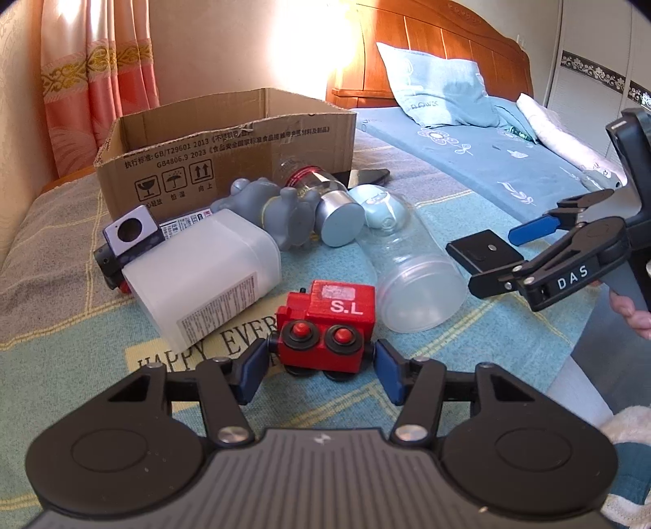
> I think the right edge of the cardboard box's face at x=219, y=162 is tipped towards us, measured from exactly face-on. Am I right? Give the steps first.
Normal (right, down, forward): (0.54, 0.59, -0.60)
Result: No.
